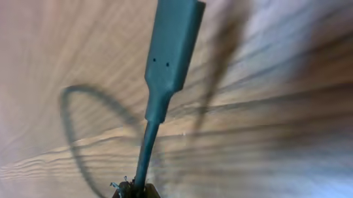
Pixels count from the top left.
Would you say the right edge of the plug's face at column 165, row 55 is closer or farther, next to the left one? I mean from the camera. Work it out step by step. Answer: Normal (right, down, forward): [-0.51, 0.14, -0.85]
Result: closer
